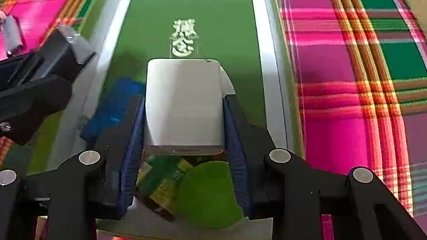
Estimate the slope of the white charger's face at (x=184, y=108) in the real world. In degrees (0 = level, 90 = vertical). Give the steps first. Normal (right, down, forward): x=0.07, y=-0.25, z=-0.97
Up: x=-0.11, y=-0.46, z=-0.88
Result: 17 deg
